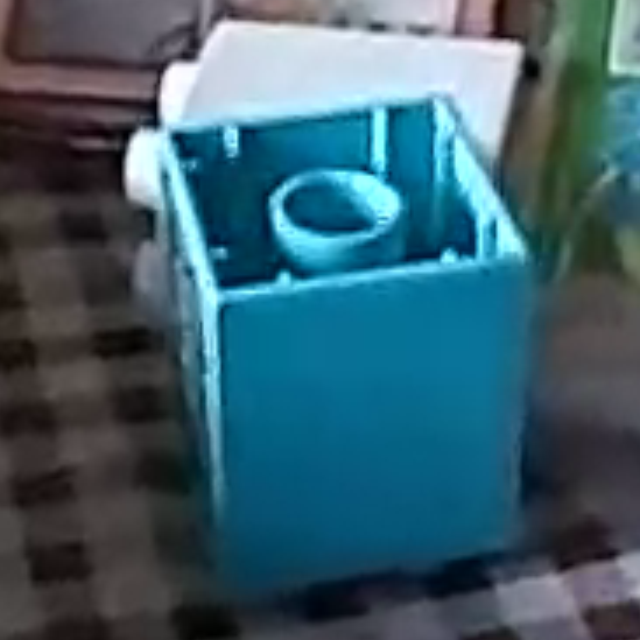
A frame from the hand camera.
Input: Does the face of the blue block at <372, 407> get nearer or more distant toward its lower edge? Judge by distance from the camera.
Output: More distant.
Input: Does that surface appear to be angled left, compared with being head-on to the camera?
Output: No.
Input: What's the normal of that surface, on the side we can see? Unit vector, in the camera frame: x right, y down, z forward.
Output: x=0.22, y=0.58, z=-0.79
